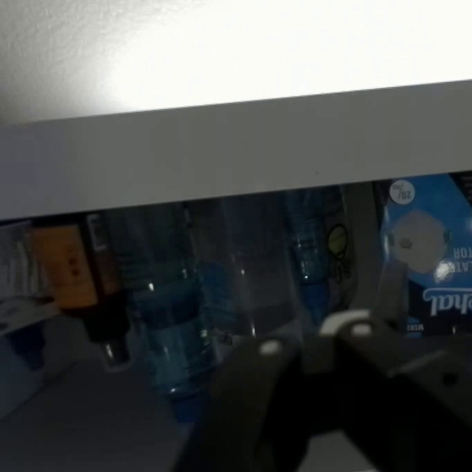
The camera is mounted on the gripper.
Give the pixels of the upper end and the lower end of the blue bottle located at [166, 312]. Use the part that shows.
[137, 206] and [196, 419]
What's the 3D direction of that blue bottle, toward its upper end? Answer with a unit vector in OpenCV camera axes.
(-0.20, -0.95, -0.25)
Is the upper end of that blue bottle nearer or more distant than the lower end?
Nearer.
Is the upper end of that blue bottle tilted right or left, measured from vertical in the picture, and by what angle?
Left by 15°.
